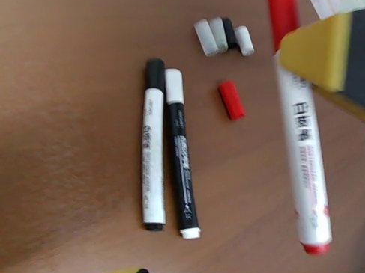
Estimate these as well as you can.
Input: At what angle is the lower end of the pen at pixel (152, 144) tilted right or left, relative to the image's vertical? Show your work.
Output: Ends: lower (154, 230); upper (157, 58)
Result: Left by 1 degree
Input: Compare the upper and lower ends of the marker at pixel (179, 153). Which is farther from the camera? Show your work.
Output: Ends: upper (174, 68); lower (190, 238)
Axis, lower to upper (right, down, forward): [-0.08, -0.94, 0.33]
Result: Upper
